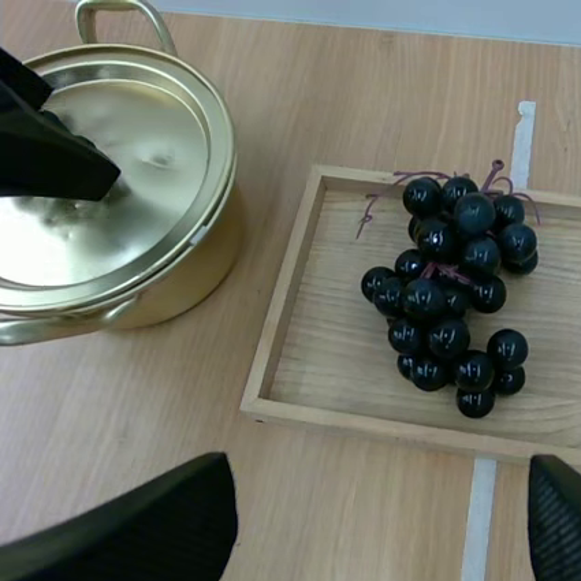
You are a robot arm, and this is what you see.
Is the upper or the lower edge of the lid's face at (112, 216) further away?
upper
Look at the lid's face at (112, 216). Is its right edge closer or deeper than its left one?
closer
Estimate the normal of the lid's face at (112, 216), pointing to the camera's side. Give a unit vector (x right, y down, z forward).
x=-0.25, y=-0.43, z=-0.87
